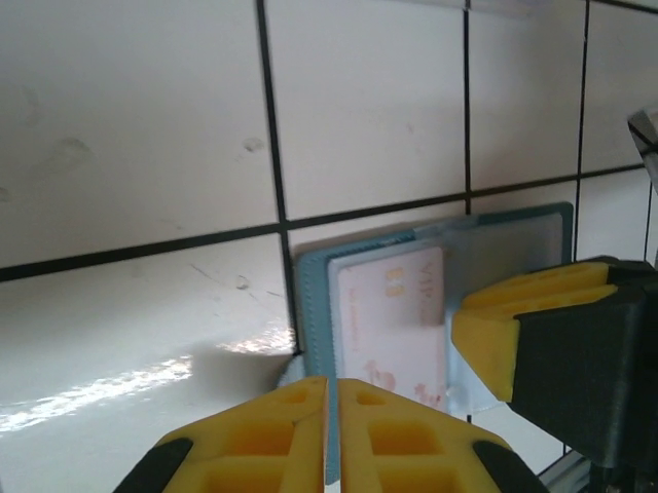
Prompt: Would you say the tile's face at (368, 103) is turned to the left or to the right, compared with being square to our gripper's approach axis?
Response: to the right

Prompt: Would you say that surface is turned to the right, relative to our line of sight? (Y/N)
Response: Y

